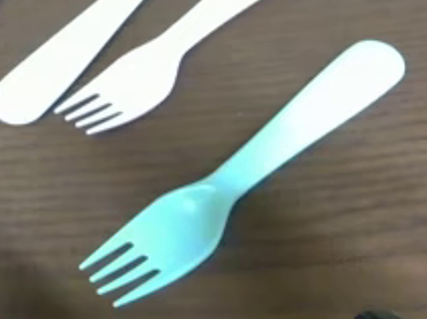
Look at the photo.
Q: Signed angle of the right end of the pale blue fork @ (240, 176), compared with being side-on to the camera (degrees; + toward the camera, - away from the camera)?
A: -34
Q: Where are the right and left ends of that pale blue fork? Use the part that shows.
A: (392, 47) and (100, 295)
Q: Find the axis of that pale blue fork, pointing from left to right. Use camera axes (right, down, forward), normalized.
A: (0.66, -0.56, 0.51)
